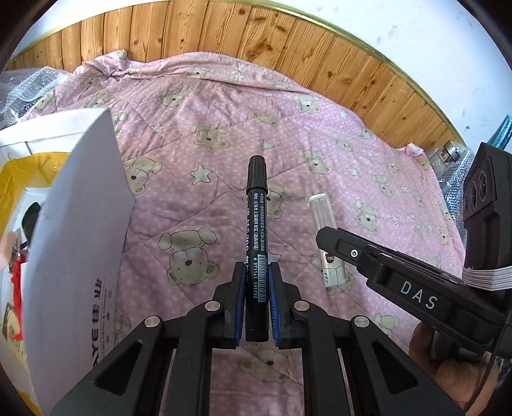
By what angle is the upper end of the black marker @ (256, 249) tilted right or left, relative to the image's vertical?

0 degrees

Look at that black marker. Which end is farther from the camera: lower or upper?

upper

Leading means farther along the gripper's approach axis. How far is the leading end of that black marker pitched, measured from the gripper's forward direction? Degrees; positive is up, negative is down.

48

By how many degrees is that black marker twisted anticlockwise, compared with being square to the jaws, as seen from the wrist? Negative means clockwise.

0

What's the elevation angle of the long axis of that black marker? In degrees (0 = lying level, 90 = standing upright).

4 degrees

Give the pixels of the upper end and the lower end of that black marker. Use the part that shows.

(256, 155) and (256, 342)

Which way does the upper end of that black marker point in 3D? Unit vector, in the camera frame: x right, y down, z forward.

[0.00, -0.88, 0.48]

